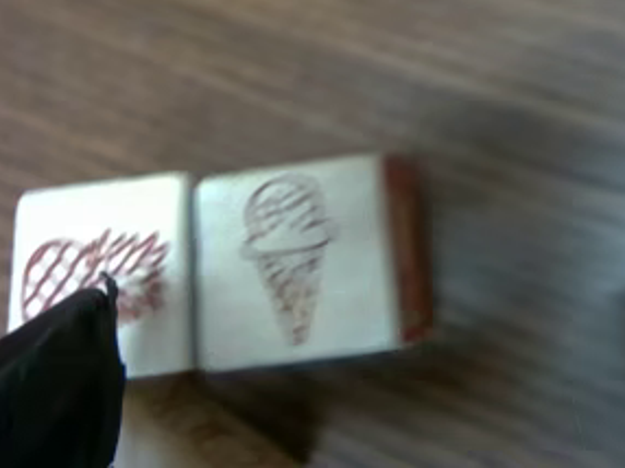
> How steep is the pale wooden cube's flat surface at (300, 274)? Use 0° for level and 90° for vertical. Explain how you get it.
Normal (right, down, forward): [-0.27, -0.07, -0.96]
Up: [-0.28, -0.07, -0.96]
Result: 1 degree.
